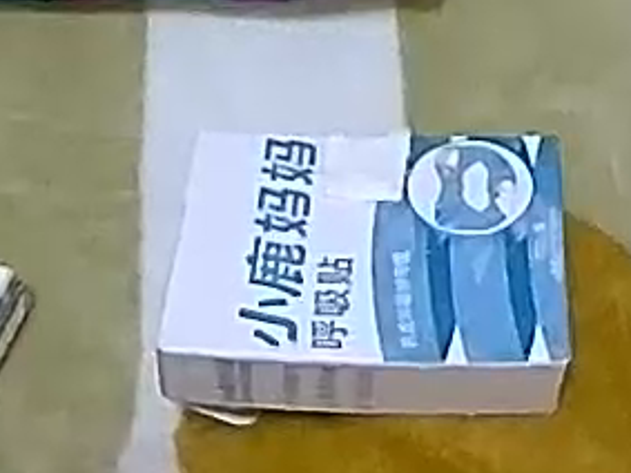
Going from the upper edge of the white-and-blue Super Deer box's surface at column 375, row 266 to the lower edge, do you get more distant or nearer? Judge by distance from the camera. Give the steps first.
Normal (right, down, forward): (-0.01, -0.56, -0.83)
Result: Nearer.
